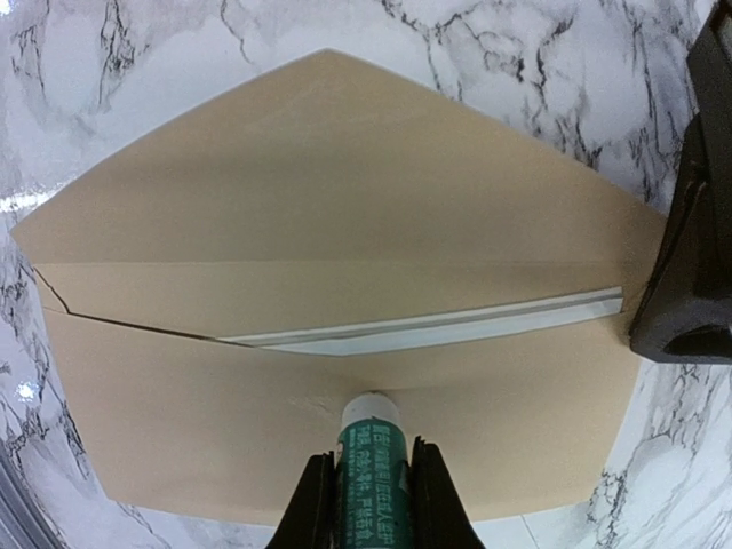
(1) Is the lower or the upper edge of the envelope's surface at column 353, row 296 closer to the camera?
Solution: upper
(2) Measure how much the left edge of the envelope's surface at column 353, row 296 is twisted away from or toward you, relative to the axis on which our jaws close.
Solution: 0 deg
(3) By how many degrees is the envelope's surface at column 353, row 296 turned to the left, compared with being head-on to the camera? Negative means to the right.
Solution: 0
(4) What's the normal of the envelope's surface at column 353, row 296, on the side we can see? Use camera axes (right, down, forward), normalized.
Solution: x=0.02, y=0.28, z=-0.96
